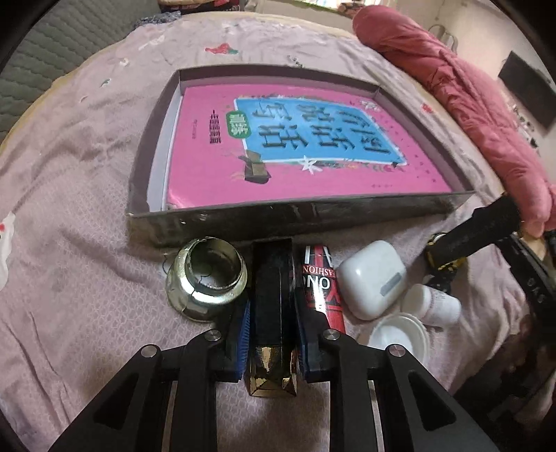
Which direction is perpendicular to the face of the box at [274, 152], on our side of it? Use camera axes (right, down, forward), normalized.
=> [0.16, -0.51, -0.85]
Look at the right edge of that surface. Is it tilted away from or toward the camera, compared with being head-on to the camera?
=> Away
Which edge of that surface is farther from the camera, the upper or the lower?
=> Upper
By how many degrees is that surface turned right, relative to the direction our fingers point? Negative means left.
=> 10
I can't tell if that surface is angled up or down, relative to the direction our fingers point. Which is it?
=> Up
